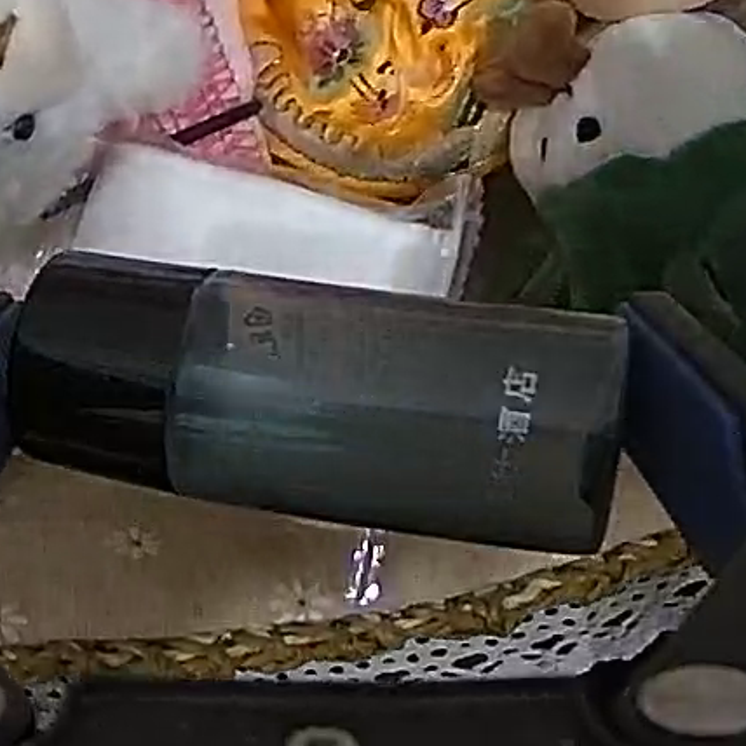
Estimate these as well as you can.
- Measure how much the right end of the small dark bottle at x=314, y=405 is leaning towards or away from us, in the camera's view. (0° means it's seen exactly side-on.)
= Towards by 8 degrees.
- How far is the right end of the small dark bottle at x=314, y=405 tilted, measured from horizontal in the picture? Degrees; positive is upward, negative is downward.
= -11
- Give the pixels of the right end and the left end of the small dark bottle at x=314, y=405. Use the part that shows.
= x=619, y=455 and x=13, y=341
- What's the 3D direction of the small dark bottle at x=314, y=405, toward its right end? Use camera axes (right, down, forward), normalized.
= (0.98, 0.18, -0.09)
